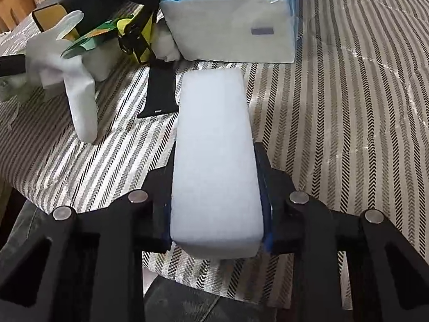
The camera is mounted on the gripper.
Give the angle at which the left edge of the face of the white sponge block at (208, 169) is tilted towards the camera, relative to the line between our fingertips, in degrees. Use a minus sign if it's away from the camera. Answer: -4
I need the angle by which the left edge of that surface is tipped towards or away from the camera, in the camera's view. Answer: away from the camera by 6°
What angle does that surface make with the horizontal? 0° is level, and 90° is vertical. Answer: 8°
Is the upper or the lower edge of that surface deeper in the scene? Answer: the upper edge
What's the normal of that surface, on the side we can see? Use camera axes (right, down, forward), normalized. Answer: [-0.07, -0.49, -0.87]
